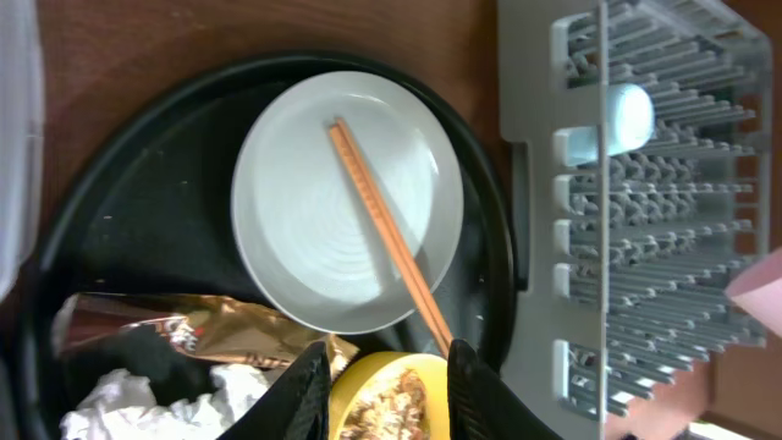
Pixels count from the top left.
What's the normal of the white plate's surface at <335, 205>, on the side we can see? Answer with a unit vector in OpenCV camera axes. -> [0.57, 0.05, -0.82]
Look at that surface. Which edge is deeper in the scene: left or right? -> right
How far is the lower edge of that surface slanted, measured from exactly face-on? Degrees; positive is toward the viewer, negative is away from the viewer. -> -1
